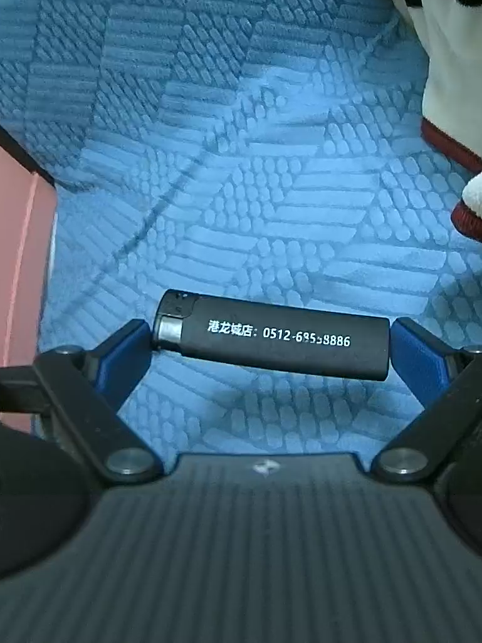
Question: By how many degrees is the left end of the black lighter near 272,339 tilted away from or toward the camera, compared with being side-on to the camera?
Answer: 2 degrees away

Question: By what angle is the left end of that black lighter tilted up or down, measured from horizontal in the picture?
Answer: 9 degrees up

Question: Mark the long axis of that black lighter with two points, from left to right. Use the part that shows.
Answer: 153,317 and 391,354

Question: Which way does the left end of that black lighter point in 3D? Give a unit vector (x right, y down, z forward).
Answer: (-0.98, -0.16, 0.11)

